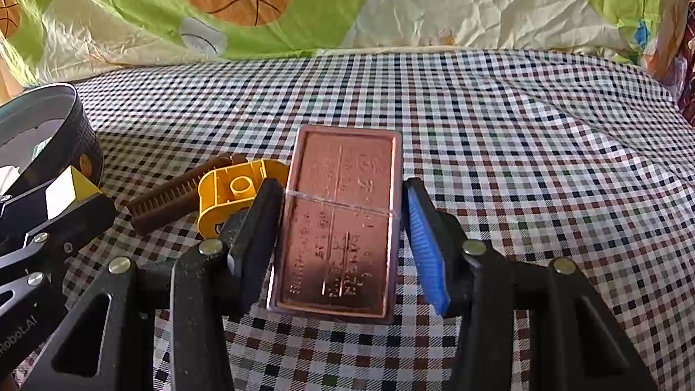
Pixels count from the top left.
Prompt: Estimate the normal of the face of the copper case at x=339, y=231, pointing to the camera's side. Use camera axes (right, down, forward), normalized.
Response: (-0.02, -0.35, -0.94)

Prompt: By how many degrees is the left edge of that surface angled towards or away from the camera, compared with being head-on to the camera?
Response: 2° away from the camera

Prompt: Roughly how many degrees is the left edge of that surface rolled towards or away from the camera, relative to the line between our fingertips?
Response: 2° away from the camera

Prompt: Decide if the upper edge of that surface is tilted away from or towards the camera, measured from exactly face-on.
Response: away from the camera

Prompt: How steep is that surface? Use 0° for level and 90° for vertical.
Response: 21°

